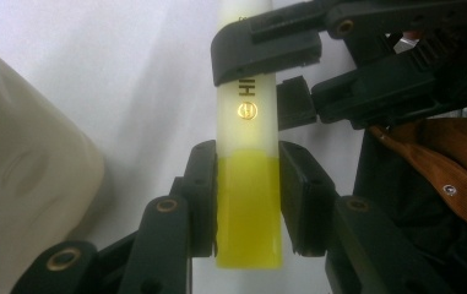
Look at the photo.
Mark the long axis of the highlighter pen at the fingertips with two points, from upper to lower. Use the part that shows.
(x=246, y=75) and (x=252, y=268)

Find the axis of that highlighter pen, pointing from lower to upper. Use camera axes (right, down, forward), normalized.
x=-0.02, y=-0.98, z=0.21

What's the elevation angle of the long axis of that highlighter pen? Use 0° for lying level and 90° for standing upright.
3 degrees.

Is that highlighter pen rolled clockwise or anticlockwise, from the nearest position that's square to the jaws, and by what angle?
Anticlockwise by 1 degree.

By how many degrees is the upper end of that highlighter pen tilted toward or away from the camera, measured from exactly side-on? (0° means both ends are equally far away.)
Away by 8 degrees.

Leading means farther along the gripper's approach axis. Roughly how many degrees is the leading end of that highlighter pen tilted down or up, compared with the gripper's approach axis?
Up by 60 degrees.

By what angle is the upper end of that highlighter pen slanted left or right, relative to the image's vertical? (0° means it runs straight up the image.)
Left by 2 degrees.

